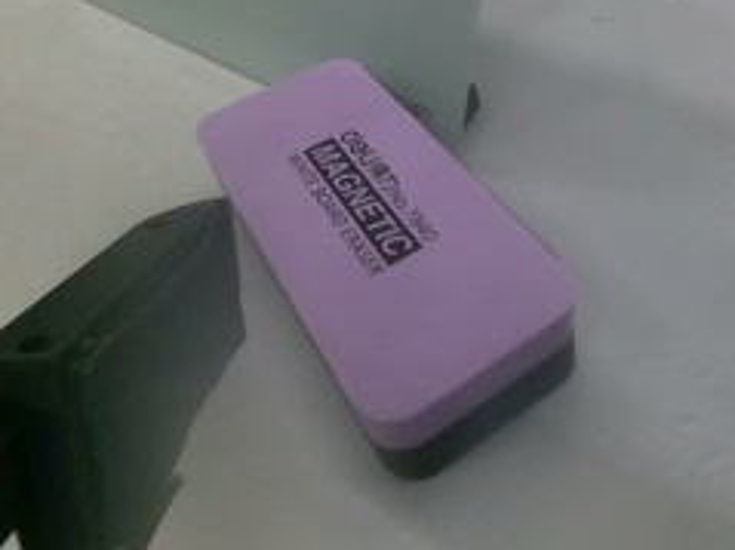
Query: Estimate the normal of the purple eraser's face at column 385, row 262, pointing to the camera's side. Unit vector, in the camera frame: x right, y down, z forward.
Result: (-0.21, -0.58, -0.79)
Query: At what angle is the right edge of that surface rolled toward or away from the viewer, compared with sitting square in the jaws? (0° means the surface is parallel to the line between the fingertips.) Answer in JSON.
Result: {"direction": "toward", "degrees": 5}
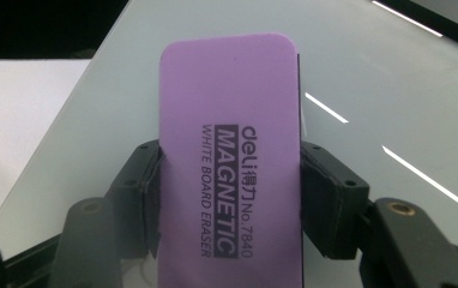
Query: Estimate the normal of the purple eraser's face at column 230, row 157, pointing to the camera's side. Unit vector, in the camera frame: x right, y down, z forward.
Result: (-0.09, -0.02, -1.00)
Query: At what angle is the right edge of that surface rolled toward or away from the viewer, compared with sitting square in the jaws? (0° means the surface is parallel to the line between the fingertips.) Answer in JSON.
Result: {"direction": "toward", "degrees": 11}
